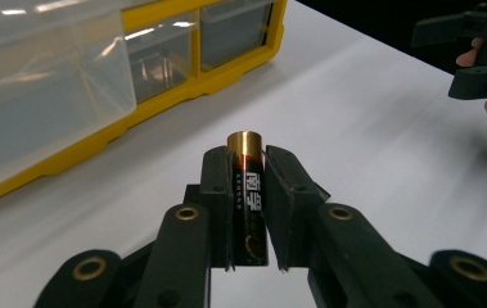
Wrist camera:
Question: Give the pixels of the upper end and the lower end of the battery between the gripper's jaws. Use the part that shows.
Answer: (x=245, y=131) and (x=250, y=265)

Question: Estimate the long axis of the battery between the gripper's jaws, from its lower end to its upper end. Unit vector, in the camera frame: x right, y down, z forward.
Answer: x=-0.04, y=-0.97, z=0.26

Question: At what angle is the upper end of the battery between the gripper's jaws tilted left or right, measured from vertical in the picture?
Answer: 2° left

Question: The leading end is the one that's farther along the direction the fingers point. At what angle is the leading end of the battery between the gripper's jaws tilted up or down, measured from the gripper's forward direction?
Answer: 56° up

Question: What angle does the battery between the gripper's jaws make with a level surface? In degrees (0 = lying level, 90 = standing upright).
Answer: 23°

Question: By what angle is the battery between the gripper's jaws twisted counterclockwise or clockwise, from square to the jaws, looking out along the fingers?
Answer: 1° counterclockwise

